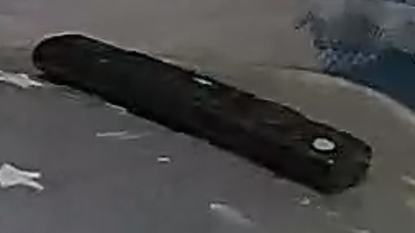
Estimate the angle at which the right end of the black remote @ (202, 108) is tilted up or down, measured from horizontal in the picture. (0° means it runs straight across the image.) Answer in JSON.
{"direction": "down", "degrees": 22}
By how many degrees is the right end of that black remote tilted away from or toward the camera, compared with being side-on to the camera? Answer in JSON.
{"direction": "toward", "degrees": 32}
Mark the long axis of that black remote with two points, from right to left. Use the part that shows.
(365, 177) and (35, 45)
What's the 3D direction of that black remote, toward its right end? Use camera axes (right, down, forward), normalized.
x=0.81, y=0.29, z=-0.51
